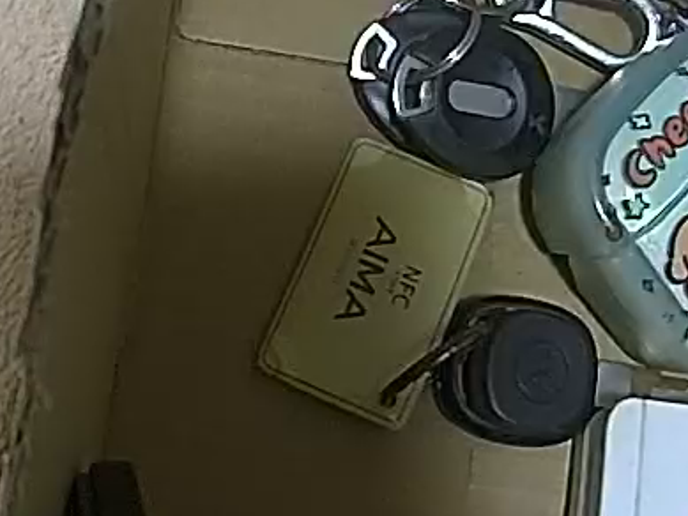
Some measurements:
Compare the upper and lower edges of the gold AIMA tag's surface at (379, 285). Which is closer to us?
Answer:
The lower edge.
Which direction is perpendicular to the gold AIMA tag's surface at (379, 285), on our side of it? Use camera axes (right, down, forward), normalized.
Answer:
[0.15, -0.27, -0.95]
